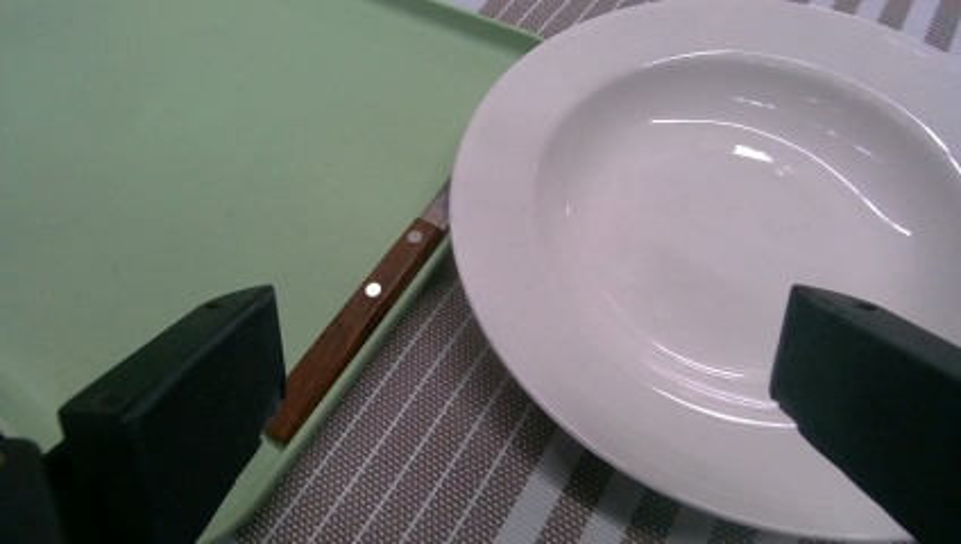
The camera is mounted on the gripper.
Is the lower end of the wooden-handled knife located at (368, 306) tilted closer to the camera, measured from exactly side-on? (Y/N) Y
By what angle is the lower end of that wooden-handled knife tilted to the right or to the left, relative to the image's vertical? To the left by 38 degrees.
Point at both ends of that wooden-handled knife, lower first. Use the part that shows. (268, 436) and (458, 190)
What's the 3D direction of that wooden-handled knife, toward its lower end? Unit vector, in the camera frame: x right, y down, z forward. (-0.52, 0.76, -0.38)
